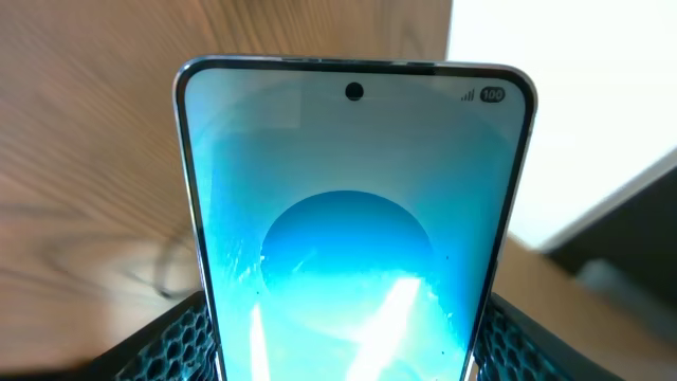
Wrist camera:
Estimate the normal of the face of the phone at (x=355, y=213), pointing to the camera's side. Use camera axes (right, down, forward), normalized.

[-0.04, 0.38, -0.92]

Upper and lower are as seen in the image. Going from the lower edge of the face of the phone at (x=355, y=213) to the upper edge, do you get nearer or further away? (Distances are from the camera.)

nearer

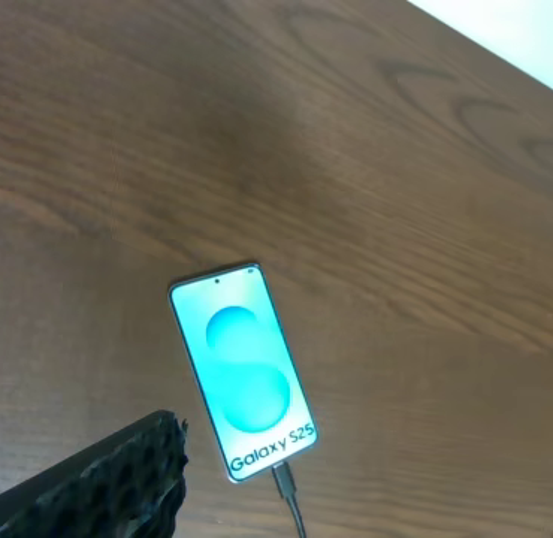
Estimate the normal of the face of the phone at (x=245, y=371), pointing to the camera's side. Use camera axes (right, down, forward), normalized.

[0.26, -0.21, -0.94]

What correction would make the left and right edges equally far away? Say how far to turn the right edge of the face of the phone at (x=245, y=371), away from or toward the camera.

turn it 12 degrees toward the camera

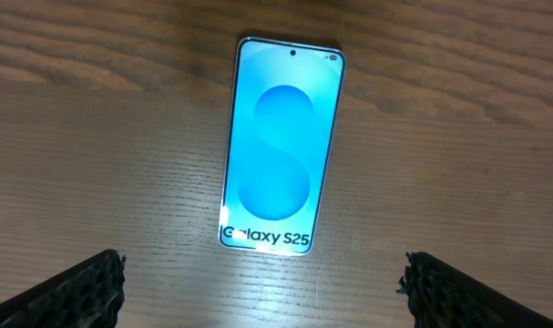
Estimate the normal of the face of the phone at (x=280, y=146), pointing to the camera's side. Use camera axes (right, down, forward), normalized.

[0.09, 0.26, -0.96]

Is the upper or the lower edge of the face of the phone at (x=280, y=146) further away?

lower

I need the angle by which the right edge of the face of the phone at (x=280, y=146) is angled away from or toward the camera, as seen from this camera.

6 degrees away

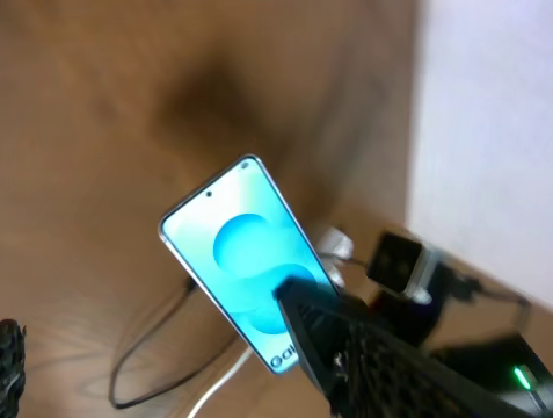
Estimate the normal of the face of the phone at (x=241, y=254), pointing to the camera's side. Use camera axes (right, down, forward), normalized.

[0.46, 0.27, -0.84]

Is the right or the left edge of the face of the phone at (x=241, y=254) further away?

right

